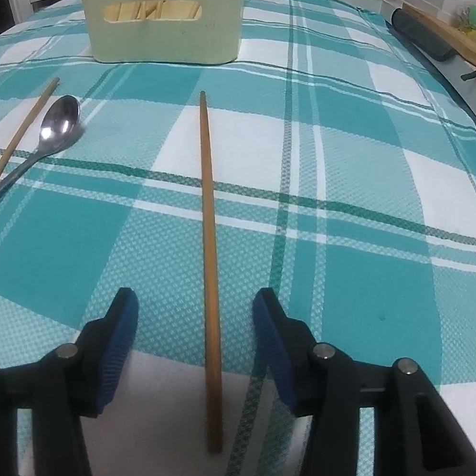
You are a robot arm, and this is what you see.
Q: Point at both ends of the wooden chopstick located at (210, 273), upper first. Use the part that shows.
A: (202, 90) and (215, 453)
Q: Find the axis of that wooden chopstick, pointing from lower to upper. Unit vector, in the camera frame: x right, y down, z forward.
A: x=-0.09, y=-0.84, z=0.53
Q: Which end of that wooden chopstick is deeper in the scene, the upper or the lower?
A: the upper end
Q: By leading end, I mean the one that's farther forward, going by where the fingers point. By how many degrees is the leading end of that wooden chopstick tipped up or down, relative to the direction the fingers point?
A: 39 degrees up
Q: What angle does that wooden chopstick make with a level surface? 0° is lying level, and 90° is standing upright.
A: 1 degree
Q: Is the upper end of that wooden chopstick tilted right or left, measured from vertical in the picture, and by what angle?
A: 2 degrees left
